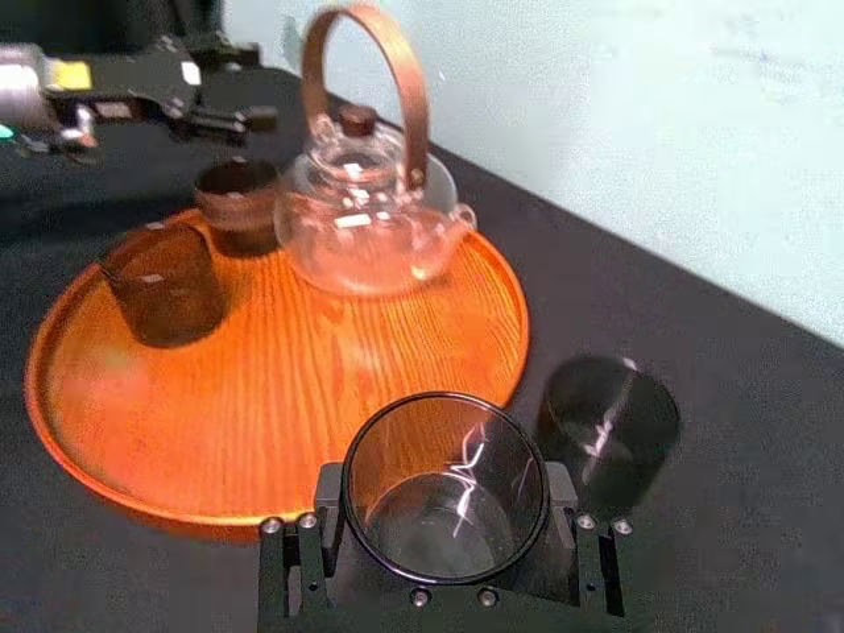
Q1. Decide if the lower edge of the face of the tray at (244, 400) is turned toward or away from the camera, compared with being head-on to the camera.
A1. toward

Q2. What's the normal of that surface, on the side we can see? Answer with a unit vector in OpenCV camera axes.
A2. [0.01, -0.75, -0.66]

